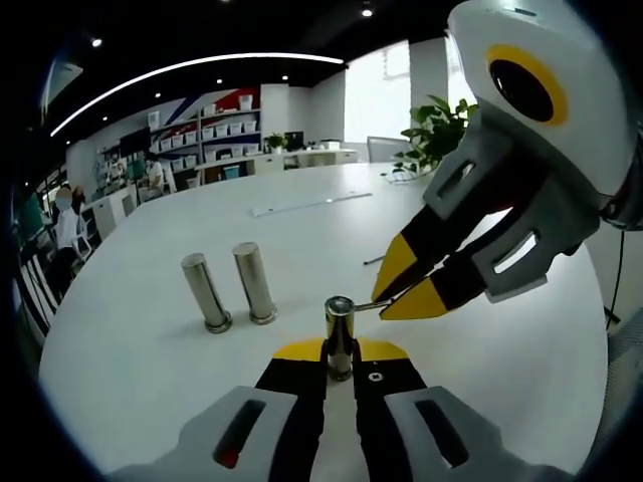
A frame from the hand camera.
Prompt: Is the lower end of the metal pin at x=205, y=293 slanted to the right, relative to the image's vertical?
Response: Yep

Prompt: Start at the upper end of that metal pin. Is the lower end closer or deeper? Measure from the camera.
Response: Deeper

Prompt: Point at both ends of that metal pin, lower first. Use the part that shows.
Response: x=224, y=331 and x=189, y=255

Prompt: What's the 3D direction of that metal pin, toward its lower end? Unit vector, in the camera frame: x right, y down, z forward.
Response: x=0.07, y=0.89, z=0.45

